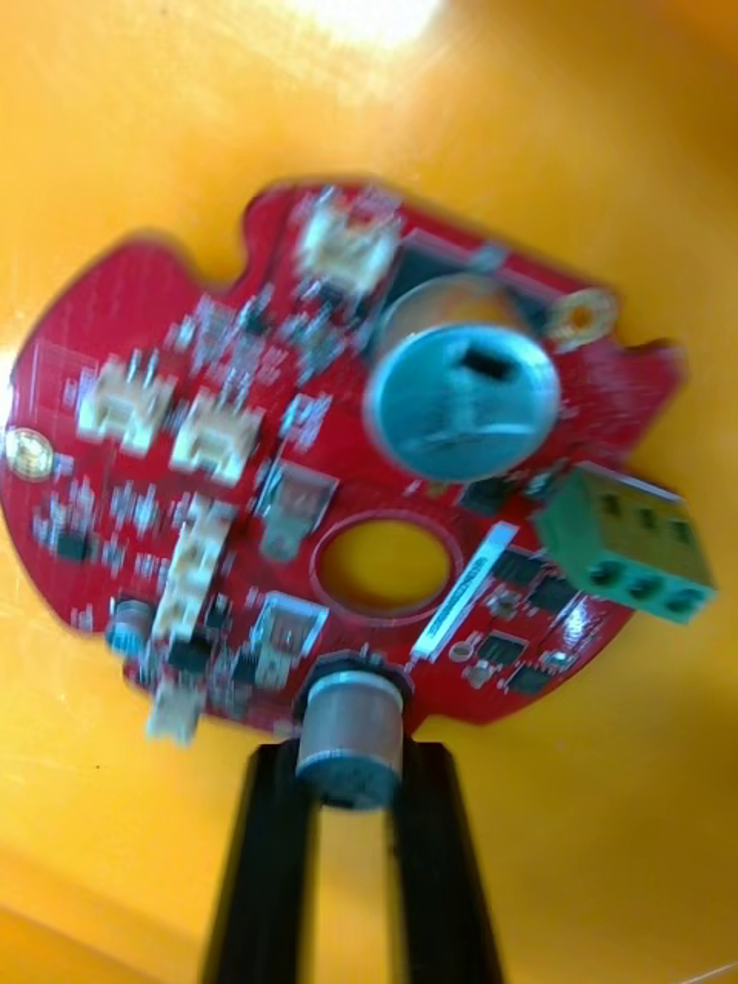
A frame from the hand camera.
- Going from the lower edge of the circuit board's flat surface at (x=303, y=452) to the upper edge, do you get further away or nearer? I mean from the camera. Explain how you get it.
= Normal (right, down, forward): x=-0.04, y=0.50, z=-0.86
Result: nearer
